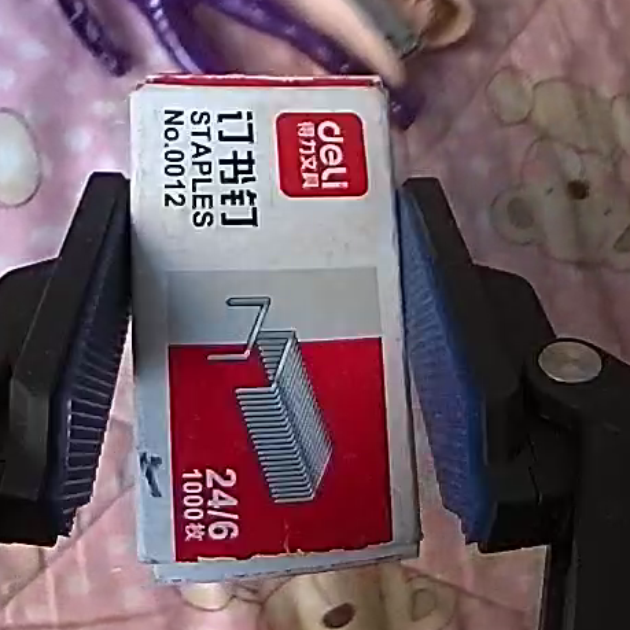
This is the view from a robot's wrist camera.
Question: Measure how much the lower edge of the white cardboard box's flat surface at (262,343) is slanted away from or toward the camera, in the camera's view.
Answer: 2° toward the camera.

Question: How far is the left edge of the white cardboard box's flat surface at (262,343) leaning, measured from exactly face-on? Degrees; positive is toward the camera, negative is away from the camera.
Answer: 9

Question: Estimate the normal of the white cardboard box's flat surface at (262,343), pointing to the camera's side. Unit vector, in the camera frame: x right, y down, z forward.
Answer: (0.21, -0.08, -0.98)

